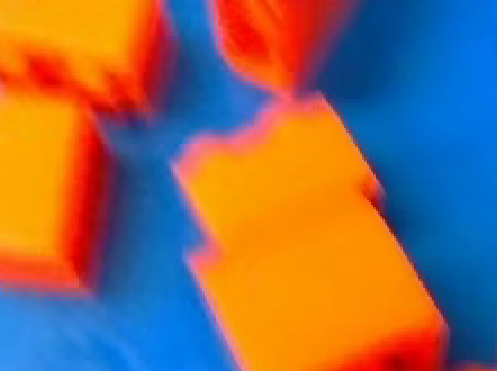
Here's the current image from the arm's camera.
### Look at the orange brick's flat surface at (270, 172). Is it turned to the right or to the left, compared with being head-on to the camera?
To the left

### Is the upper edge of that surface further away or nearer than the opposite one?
Further away

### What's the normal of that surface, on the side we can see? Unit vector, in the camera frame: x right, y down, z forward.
(-0.17, -0.61, -0.77)

